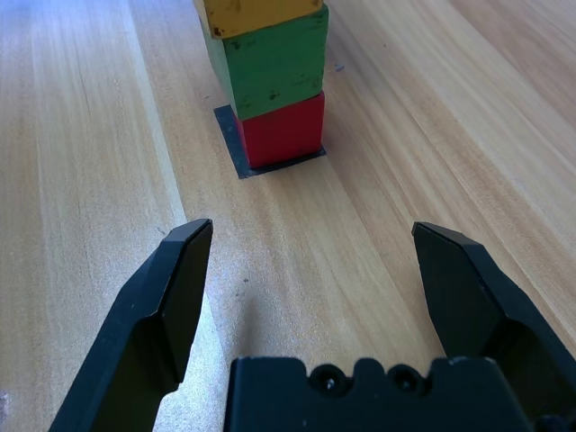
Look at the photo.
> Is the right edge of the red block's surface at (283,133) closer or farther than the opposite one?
Farther.
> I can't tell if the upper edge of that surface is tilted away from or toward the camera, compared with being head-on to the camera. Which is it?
Toward.
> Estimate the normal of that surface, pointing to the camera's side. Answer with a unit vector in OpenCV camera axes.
[0.29, 0.82, -0.49]
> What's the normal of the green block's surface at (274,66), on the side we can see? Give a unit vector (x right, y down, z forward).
[0.33, 0.82, -0.46]
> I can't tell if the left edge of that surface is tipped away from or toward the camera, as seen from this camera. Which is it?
Toward.
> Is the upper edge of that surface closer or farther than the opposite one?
Closer.
